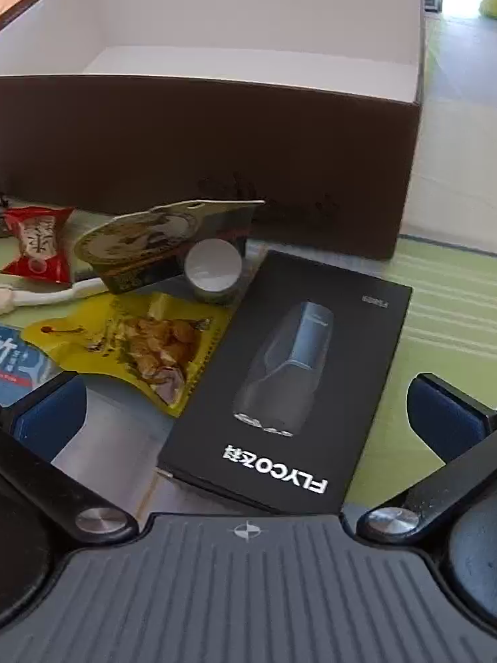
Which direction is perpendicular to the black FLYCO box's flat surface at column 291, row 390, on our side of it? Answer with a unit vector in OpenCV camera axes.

x=-0.09, y=-0.53, z=-0.84

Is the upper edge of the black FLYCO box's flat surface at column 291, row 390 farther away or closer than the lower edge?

Farther away

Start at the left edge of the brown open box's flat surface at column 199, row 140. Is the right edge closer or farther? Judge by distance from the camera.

Closer

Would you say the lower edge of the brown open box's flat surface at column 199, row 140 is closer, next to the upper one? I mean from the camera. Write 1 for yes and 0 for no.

0

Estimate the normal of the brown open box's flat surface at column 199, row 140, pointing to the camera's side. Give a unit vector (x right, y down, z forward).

x=-0.29, y=0.85, z=-0.45

